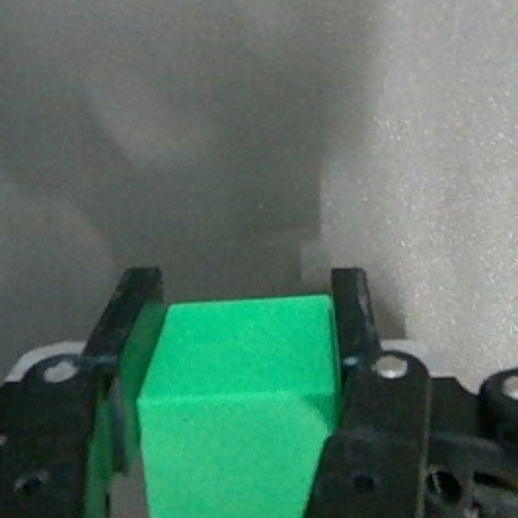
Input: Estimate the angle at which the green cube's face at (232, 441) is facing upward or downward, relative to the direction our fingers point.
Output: 7° down
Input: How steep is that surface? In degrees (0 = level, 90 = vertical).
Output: 2°
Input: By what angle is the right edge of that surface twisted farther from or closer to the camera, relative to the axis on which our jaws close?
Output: 3° farther
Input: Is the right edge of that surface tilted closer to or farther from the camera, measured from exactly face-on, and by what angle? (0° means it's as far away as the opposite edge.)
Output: 1° closer
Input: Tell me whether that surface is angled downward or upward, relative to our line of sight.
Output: down
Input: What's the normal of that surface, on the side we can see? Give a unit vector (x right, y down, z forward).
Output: x=0.00, y=0.45, z=-0.89
